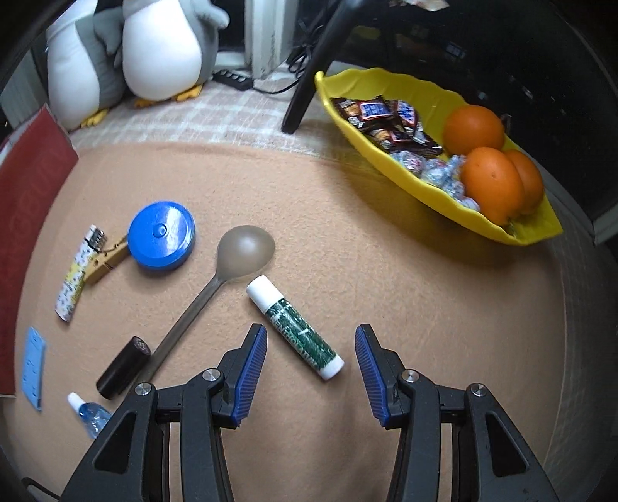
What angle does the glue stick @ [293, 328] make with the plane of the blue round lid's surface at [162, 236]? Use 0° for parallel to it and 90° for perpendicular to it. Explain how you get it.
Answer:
Ends: upper [253, 280]; lower [335, 374]
Axis, lower to upper (right, down, forward): [-0.66, -0.71, 0.24]
Other normal: [0.34, -0.36, -0.87]
Result: 10 deg
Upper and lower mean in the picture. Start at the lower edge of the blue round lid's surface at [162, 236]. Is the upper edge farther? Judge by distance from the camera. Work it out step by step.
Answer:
Normal (right, down, forward): [0.34, -0.36, -0.87]
Result: yes
